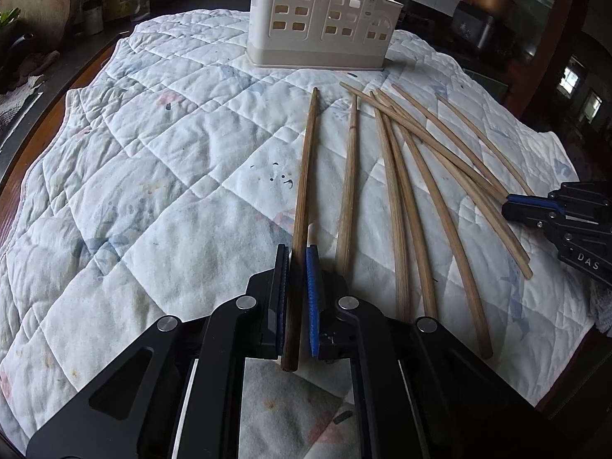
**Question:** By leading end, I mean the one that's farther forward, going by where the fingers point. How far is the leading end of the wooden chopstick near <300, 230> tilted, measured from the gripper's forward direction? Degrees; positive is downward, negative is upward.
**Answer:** -34

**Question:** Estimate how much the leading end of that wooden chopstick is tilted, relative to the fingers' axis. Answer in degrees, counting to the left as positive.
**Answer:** -6

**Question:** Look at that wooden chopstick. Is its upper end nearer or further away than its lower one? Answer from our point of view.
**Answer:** further away

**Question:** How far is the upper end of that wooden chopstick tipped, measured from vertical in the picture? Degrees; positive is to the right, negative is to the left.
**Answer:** 5

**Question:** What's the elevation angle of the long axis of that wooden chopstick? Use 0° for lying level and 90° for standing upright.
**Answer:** 0 degrees

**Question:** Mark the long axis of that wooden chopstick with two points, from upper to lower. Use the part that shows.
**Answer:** <313, 87> and <286, 371>

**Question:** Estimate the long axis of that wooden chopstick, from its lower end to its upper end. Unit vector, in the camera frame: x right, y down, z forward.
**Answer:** x=0.07, y=-0.85, z=0.52

